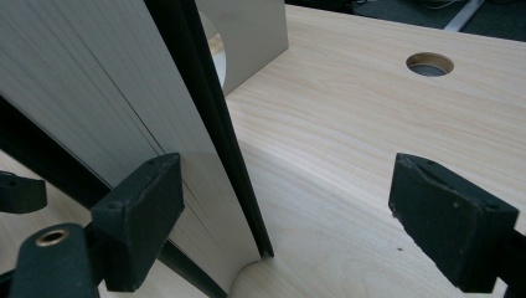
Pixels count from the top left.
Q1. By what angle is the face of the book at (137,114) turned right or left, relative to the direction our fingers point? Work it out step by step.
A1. Normal (right, down, forward): x=0.58, y=0.45, z=-0.68
Fingers: x=-0.01, y=-0.31, z=0.95
Result: right by 36 degrees

